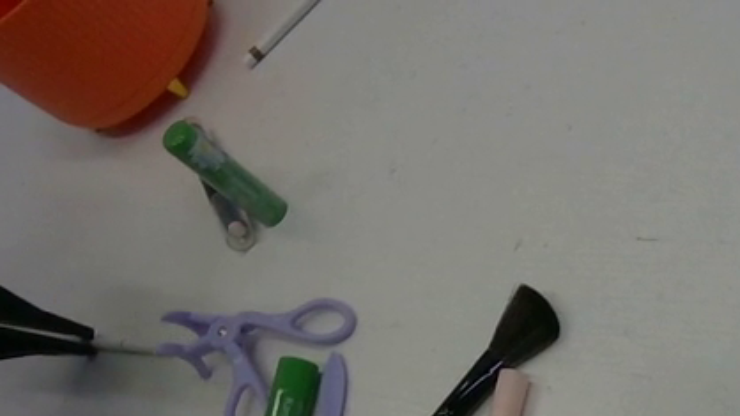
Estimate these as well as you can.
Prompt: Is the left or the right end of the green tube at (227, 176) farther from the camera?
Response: right

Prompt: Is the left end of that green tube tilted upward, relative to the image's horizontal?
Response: yes

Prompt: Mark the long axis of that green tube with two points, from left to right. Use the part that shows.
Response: (168, 128) and (282, 219)

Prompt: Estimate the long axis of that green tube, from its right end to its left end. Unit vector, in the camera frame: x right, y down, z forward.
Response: (-0.57, -0.54, -0.62)

